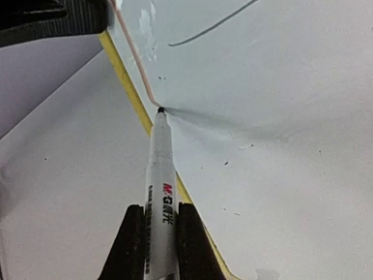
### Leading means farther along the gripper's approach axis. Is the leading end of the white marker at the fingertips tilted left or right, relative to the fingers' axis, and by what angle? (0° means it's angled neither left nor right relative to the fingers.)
0°

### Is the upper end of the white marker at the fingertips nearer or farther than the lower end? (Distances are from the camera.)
farther

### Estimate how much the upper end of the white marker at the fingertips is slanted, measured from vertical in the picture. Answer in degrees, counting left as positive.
0

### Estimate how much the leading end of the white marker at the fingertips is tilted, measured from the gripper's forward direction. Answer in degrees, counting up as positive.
-4

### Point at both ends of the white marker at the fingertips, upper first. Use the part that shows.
(161, 108) and (160, 279)

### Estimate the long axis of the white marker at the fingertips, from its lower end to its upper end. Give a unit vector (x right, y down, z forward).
(-0.06, -0.62, 0.78)

